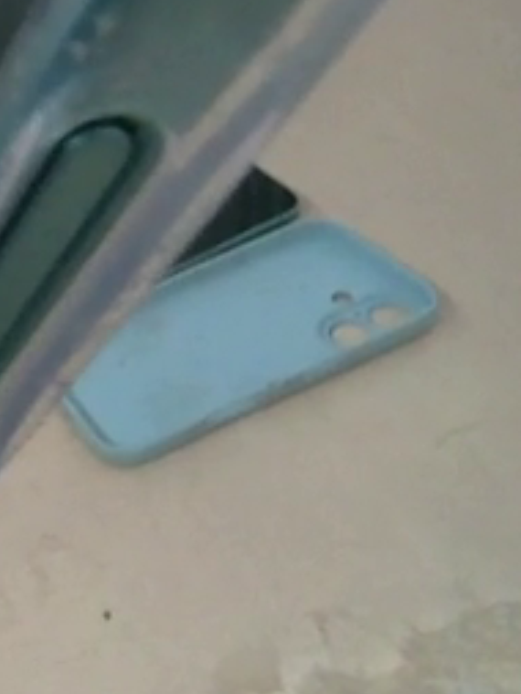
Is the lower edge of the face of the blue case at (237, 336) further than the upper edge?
no
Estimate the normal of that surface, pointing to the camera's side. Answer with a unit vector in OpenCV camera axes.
[0.04, -0.68, -0.73]
